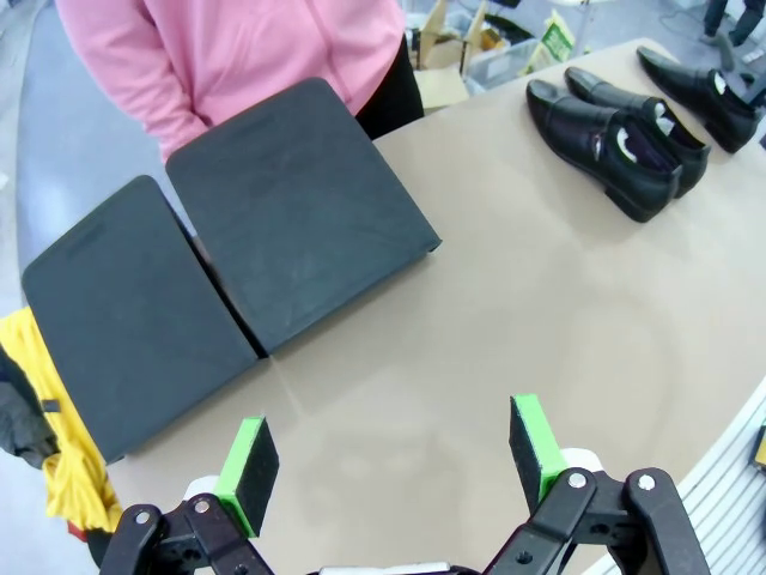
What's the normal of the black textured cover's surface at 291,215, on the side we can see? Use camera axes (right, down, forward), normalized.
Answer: (0.10, -0.18, -0.98)
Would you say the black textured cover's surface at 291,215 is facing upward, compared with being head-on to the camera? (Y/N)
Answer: Y
